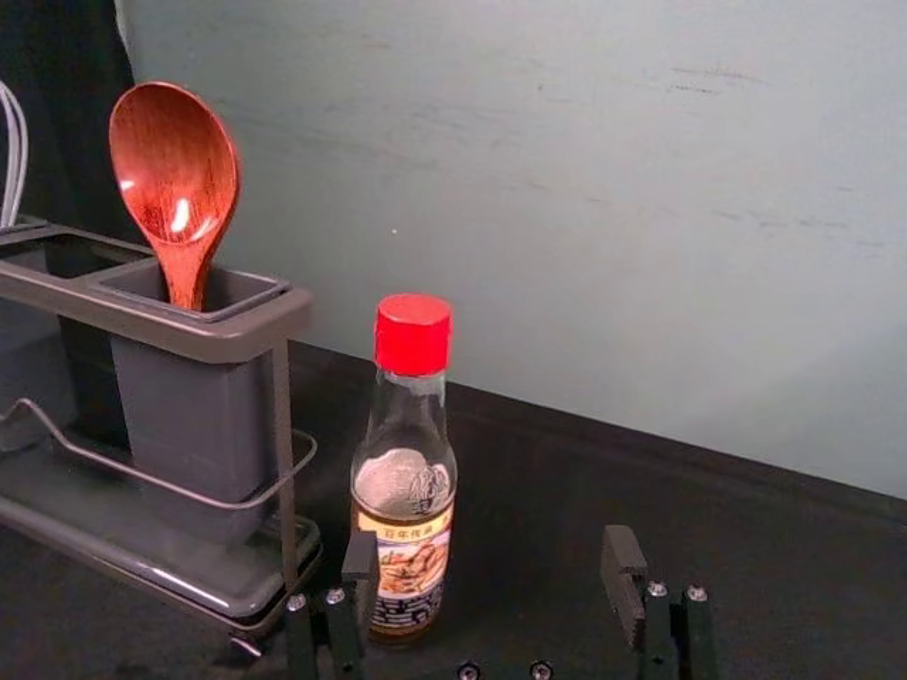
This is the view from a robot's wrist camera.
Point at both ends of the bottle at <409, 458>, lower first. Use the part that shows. <412, 643> and <406, 293>
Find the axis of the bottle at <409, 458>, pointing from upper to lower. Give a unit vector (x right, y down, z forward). (-0.01, 0.94, 0.35)
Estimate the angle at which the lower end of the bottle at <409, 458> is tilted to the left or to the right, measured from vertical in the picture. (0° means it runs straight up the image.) Right by 1°.
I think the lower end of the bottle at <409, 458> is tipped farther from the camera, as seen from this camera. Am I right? Yes.
